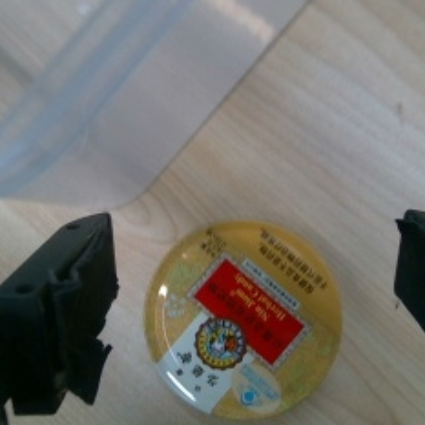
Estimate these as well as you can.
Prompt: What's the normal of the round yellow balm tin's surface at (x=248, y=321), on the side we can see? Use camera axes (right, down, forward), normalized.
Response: (-0.07, -0.08, -0.99)

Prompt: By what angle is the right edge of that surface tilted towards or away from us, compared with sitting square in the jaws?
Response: 3 degrees towards us.

